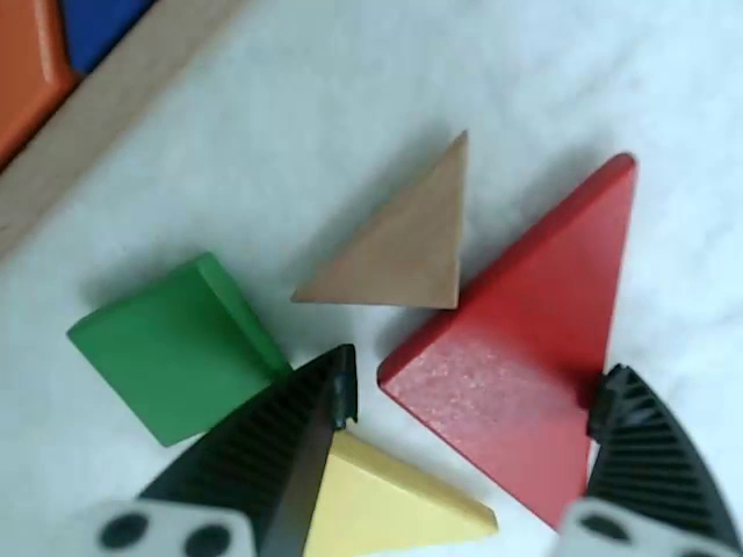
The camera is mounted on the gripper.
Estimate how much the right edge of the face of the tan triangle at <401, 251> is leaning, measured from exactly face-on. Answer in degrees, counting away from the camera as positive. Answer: -2
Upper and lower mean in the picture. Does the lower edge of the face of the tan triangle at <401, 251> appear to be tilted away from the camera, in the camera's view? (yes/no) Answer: yes
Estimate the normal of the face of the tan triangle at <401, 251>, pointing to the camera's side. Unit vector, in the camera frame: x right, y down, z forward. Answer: x=-0.09, y=0.35, z=-0.93
